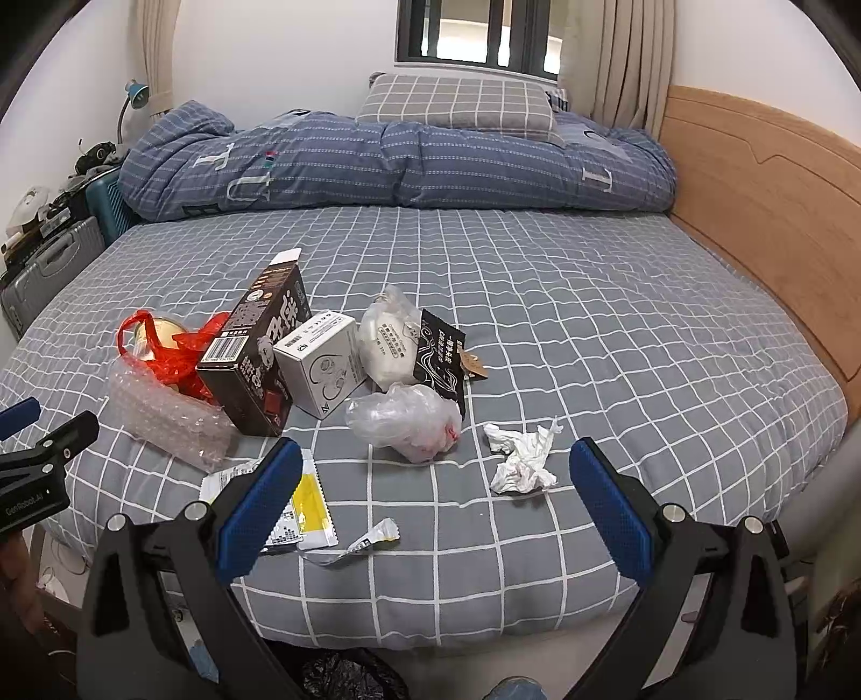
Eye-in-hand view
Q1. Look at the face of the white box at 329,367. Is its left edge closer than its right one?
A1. yes

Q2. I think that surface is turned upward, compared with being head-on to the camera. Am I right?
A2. no

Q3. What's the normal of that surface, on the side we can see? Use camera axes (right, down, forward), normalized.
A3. (0.86, 0.25, -0.43)

